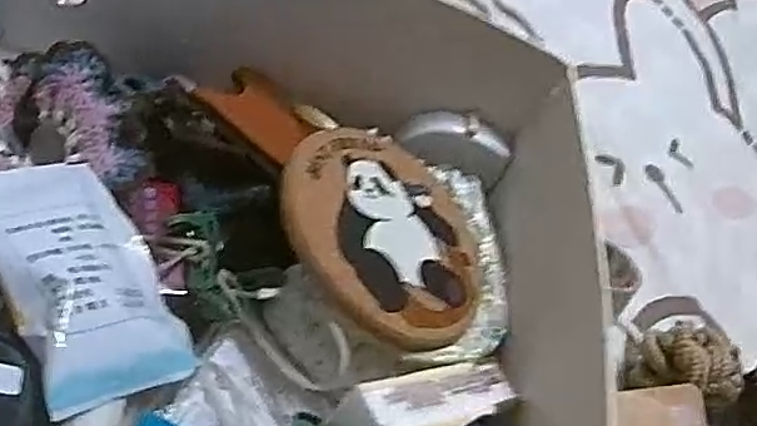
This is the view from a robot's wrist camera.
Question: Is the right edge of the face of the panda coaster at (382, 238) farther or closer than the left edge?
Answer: farther

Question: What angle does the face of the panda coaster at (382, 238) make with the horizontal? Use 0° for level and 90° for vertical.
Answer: 14 degrees

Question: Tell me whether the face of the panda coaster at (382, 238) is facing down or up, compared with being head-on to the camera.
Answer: up

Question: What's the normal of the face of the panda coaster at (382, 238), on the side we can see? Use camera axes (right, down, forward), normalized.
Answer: x=0.60, y=-0.54, z=-0.59

